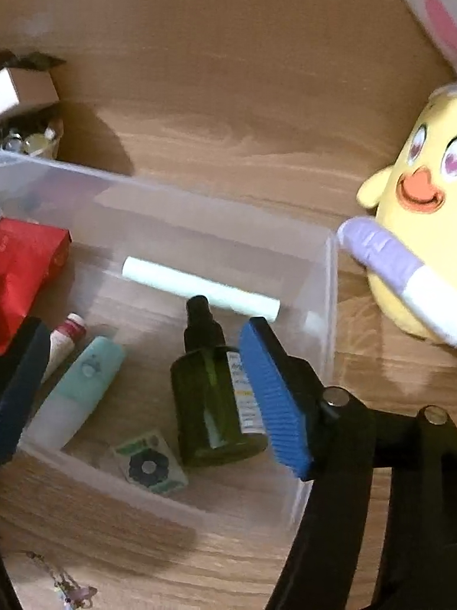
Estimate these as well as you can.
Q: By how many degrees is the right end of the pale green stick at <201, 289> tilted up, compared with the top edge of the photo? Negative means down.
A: -17
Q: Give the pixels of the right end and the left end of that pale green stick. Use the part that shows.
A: <279, 312> and <123, 265>
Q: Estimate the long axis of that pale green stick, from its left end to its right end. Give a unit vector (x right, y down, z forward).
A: (0.96, 0.29, -0.02)
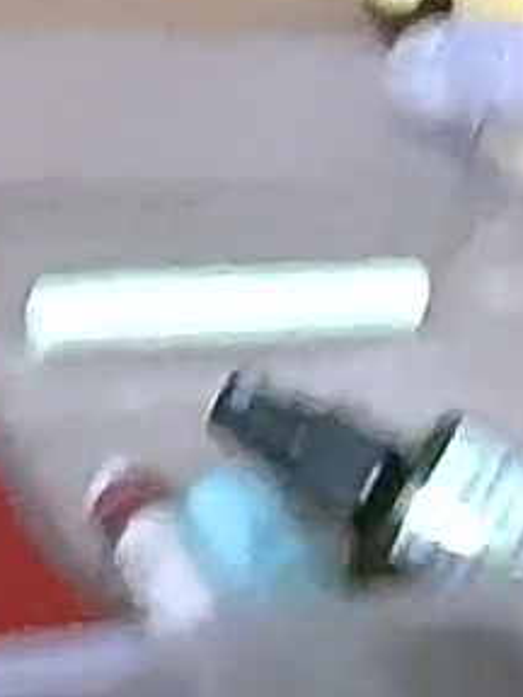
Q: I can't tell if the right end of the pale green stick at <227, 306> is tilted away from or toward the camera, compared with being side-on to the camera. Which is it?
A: away from the camera
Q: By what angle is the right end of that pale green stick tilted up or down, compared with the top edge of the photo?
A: up by 2 deg
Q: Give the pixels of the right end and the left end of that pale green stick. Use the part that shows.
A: <430, 298> and <23, 315>
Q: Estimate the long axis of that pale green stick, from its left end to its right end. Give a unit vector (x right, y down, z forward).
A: (0.87, -0.05, 0.49)
